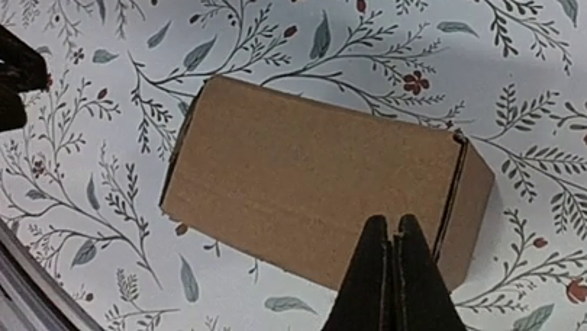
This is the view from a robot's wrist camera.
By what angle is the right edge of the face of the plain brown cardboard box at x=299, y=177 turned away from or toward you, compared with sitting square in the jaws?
15 degrees toward me

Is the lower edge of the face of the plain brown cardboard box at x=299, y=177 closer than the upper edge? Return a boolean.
true

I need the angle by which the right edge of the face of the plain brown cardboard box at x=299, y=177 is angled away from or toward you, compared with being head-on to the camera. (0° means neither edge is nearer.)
26 degrees toward me

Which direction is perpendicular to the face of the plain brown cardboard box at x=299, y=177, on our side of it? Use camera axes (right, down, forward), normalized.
x=-0.44, y=-0.16, z=-0.89

